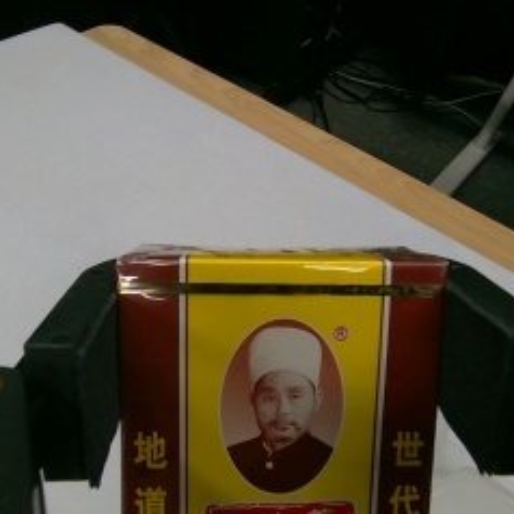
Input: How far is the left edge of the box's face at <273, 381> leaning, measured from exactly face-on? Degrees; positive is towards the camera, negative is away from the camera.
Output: 7
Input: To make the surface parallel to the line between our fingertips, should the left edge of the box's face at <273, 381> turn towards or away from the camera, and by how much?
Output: turn it 1 degree away from the camera
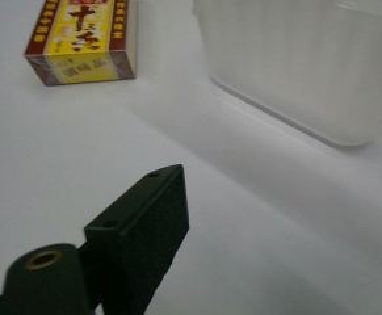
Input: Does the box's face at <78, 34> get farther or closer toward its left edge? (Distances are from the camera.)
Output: farther
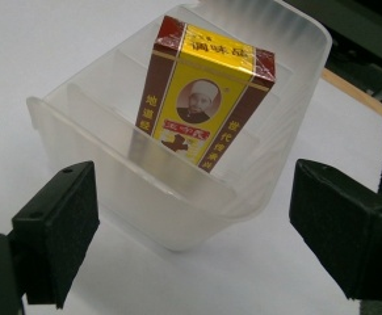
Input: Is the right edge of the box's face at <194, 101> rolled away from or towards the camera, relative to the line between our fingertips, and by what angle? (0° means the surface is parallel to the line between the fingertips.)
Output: 9 degrees towards
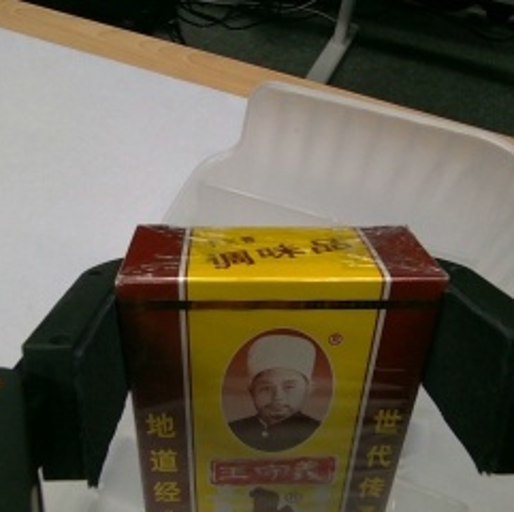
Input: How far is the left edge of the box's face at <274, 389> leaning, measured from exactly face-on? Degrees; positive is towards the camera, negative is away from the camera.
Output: 6
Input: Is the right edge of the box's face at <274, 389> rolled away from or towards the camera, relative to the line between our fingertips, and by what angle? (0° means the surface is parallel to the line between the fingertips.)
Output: 1 degree away
